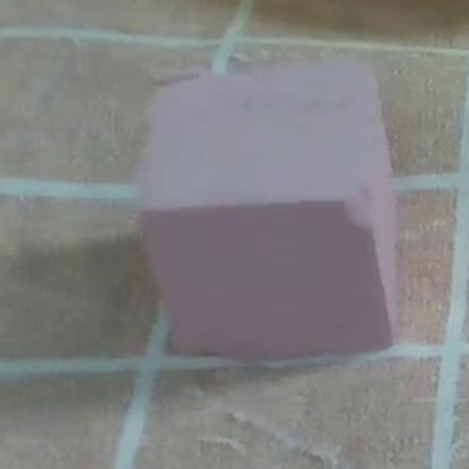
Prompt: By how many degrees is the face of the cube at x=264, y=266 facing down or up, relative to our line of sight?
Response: down by 44°

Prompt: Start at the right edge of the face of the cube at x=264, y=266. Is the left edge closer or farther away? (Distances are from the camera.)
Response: farther away

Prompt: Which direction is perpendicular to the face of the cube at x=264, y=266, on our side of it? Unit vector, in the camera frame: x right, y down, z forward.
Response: [-0.12, 0.68, -0.73]

